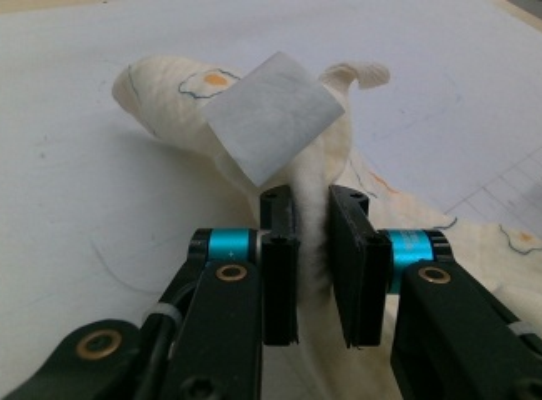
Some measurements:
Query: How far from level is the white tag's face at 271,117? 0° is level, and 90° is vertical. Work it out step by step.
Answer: Normal (right, down, forward): [-0.21, -0.15, -0.96]
Up: [0.17, -0.60, -0.78]
Result: 36 degrees
